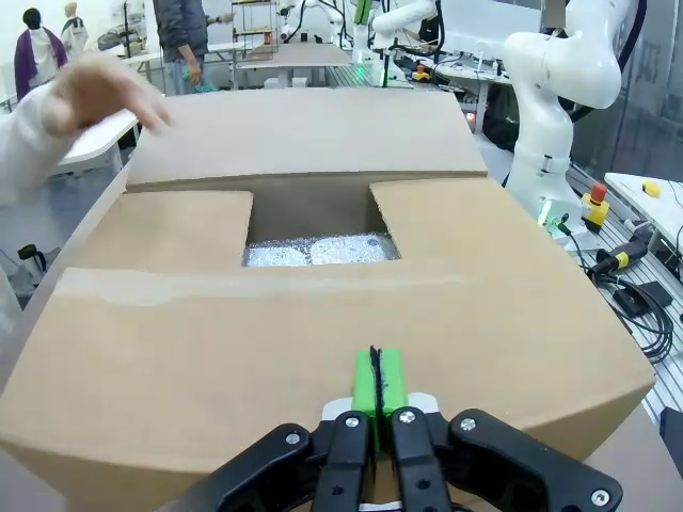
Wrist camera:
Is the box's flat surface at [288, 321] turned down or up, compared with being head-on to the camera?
Up
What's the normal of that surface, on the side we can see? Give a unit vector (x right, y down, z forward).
[0.03, -0.84, -0.54]
